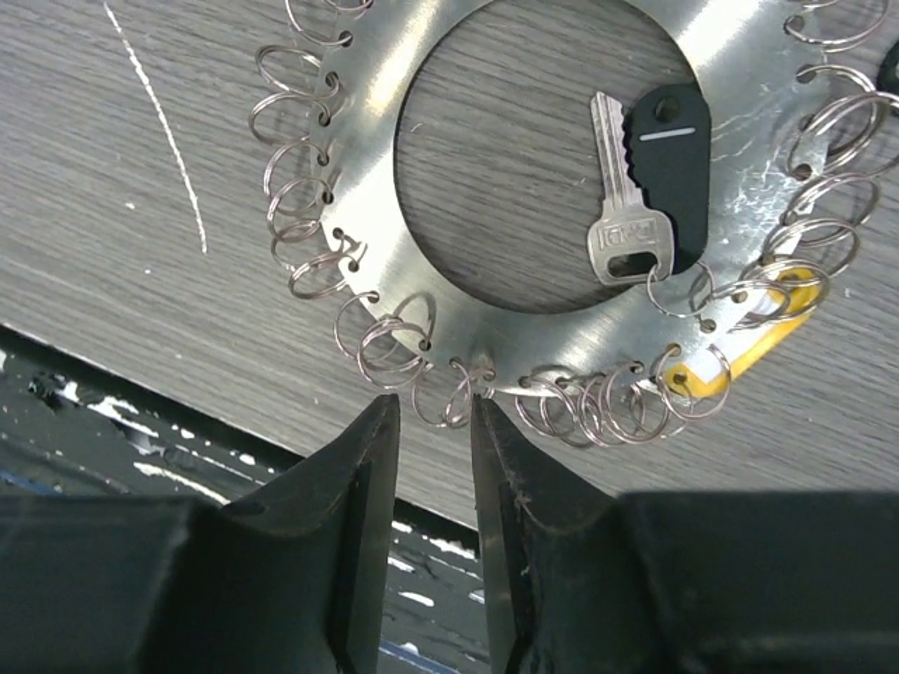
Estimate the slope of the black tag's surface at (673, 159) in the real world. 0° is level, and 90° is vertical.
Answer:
6 degrees
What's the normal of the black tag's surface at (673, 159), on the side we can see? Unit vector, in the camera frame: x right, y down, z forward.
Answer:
[-0.24, 0.21, -0.95]
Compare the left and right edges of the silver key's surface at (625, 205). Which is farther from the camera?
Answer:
left
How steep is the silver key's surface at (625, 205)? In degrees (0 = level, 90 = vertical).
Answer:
14 degrees
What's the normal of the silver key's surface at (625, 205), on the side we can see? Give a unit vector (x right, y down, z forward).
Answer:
[-0.43, 0.30, -0.86]
